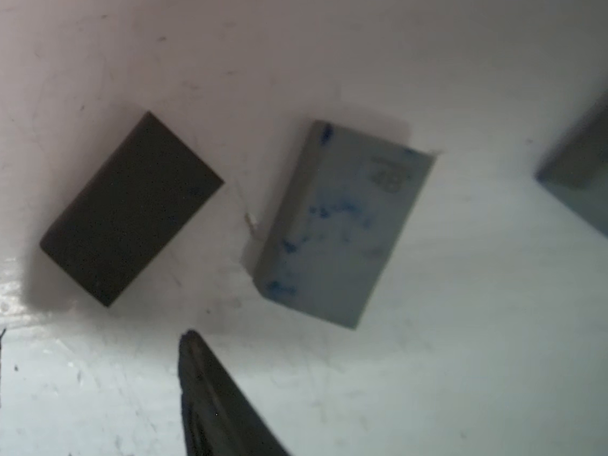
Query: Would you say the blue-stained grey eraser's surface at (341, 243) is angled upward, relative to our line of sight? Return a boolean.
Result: false
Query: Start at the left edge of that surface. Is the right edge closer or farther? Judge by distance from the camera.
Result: farther
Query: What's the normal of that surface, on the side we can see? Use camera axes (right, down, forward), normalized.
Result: [0.41, 0.31, -0.86]
